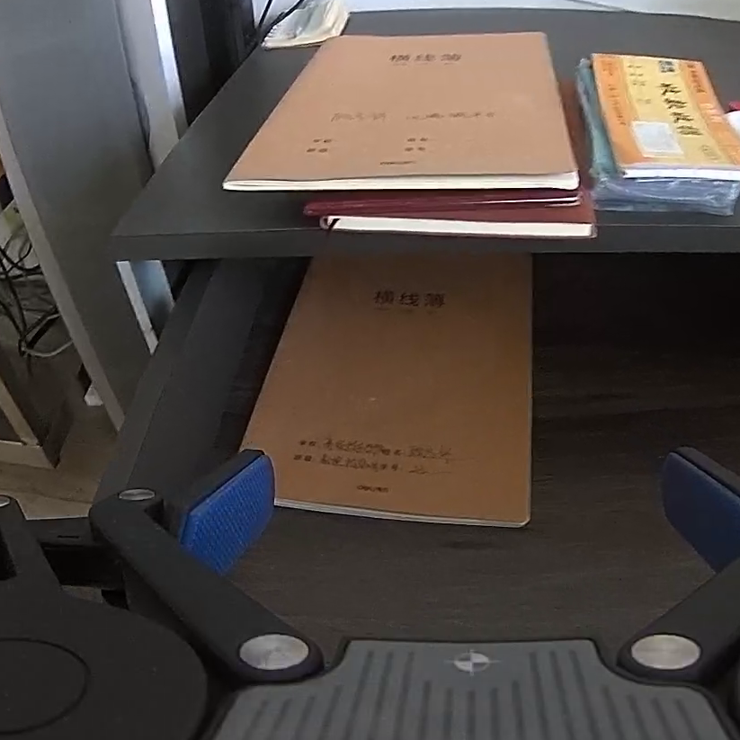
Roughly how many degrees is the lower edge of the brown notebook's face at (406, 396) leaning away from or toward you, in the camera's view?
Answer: toward by 41°
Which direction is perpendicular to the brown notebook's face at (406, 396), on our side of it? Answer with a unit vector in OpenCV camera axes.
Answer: [-0.08, -0.68, -0.73]
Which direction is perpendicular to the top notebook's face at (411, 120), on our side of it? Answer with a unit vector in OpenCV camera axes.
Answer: [-0.12, -0.71, -0.69]
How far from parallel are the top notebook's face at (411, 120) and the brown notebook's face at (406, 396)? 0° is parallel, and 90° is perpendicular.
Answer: 4°
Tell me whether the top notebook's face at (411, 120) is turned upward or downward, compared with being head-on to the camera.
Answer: up
